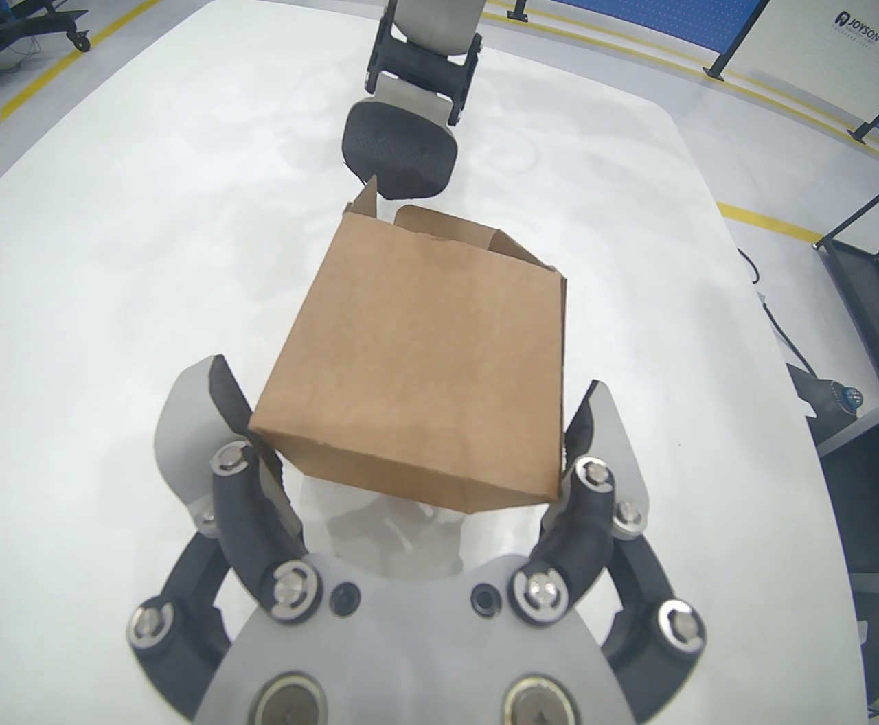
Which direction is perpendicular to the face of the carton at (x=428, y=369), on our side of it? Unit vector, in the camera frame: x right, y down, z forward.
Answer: [0.20, -0.45, -0.87]
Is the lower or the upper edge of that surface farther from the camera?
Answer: Upper
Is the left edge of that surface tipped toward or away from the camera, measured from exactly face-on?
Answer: Toward
